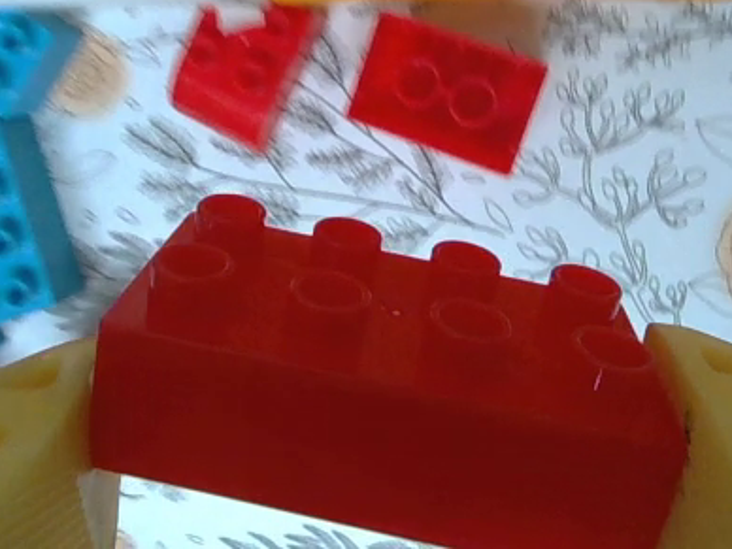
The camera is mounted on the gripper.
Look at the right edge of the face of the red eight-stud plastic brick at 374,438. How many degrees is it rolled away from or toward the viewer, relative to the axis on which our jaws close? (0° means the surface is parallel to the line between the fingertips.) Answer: Toward by 6°
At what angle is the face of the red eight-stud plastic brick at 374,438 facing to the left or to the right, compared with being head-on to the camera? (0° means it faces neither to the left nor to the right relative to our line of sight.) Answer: Left by 7°
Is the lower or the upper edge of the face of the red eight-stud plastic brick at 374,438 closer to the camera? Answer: Upper
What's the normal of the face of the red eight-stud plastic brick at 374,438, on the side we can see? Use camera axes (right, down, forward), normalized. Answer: (-0.10, 0.44, -0.89)
